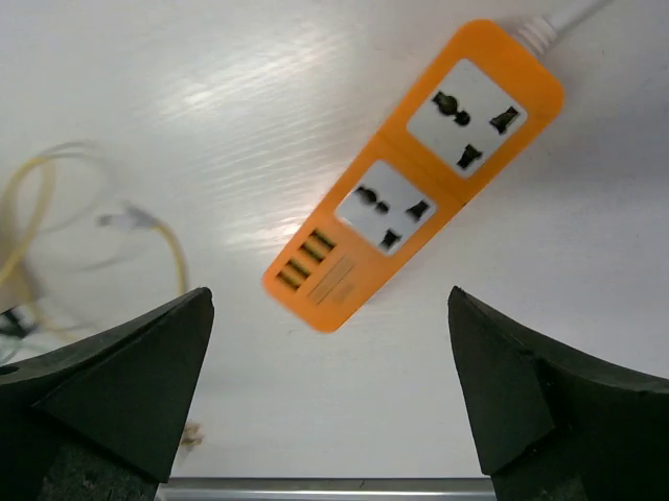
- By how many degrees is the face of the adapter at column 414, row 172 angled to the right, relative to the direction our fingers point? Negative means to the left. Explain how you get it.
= Normal (right, down, forward): x=-0.25, y=0.43, z=-0.87
Fingers: x=0.02, y=-0.77, z=0.64
Result: -14
